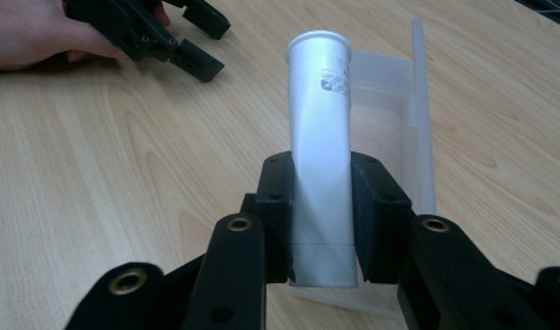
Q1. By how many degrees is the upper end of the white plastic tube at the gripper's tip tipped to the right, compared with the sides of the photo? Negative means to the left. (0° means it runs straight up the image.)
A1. -3

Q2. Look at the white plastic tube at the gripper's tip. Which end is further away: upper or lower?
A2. Upper.

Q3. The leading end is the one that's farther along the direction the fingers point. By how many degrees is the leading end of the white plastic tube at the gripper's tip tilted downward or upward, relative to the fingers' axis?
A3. 53° up.

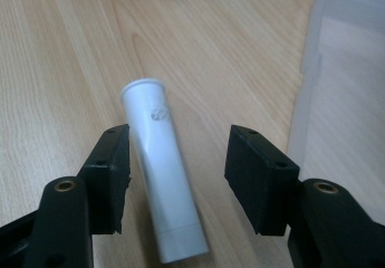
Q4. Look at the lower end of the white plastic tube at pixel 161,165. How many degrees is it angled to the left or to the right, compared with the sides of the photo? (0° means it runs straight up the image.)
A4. 15° right.

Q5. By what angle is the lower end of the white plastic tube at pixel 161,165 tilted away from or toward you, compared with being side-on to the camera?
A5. 14° toward.

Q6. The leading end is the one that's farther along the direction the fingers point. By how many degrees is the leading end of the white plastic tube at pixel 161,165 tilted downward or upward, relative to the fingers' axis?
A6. 52° up.

